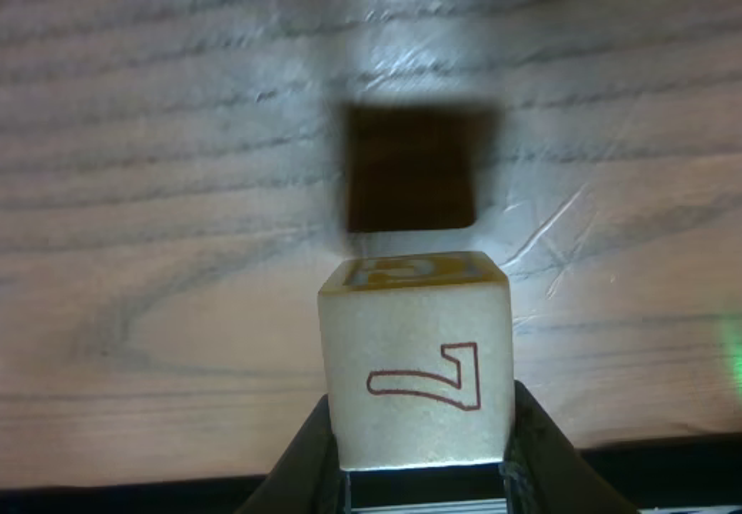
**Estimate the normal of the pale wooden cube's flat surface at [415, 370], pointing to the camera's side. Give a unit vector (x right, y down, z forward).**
x=-0.10, y=0.14, z=-0.98

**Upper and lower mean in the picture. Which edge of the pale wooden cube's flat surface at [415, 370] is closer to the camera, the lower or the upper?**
Upper.

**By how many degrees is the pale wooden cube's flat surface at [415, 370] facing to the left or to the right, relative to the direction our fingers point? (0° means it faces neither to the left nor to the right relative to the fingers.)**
Left by 1°.

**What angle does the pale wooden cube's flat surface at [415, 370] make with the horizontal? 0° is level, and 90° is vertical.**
45°.

